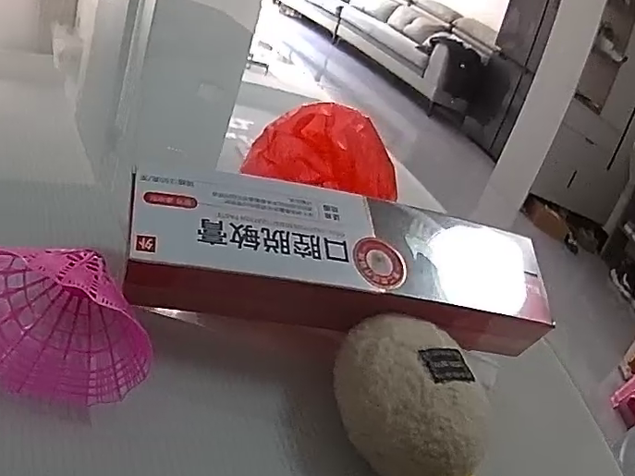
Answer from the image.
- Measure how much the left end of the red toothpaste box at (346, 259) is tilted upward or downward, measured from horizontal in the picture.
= Upward by 9 degrees.
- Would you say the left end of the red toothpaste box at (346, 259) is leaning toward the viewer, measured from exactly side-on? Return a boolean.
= True
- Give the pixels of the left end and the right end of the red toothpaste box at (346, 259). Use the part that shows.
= (127, 232) and (557, 300)
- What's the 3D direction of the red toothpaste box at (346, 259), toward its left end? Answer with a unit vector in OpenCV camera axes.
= (-0.94, -0.12, -0.32)
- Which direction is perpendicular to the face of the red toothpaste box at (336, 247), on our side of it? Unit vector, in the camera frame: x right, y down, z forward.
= (0.34, -0.60, -0.73)
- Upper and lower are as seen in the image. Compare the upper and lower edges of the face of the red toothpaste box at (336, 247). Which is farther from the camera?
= The upper edge.
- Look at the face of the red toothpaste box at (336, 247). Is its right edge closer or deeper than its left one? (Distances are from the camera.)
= Deeper.
